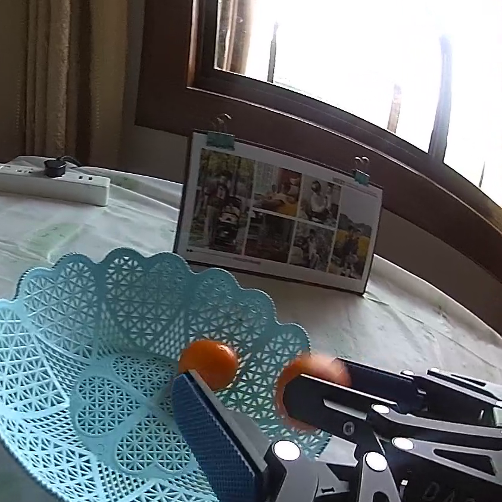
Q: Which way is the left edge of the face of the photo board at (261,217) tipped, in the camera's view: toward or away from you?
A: Toward.
